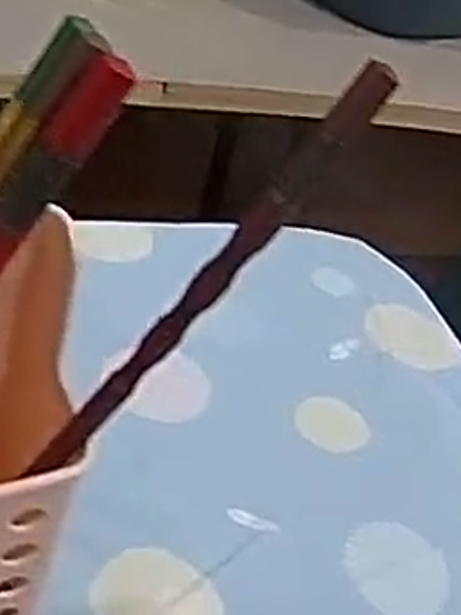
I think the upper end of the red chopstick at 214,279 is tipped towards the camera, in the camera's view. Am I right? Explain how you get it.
Ends: upper 388,67; lower 28,484
Axis, lower to upper (right, down, forward): x=0.66, y=-0.71, z=-0.25
Result: yes
